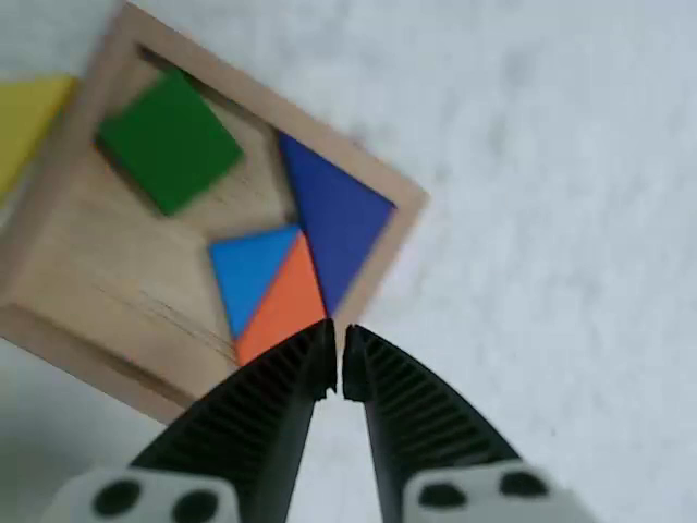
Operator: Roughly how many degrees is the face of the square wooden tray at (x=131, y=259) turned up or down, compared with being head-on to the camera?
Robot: 9 degrees down.
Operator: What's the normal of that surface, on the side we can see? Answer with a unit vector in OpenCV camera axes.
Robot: [0.08, 0.15, -0.99]
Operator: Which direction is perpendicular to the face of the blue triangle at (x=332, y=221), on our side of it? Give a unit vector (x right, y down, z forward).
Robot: [0.11, 0.12, -0.99]
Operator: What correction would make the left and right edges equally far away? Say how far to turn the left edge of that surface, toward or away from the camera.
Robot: Turn it 4 degrees away from the camera.
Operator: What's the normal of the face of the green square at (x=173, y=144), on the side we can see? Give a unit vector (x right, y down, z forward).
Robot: [0.10, 0.11, -0.99]
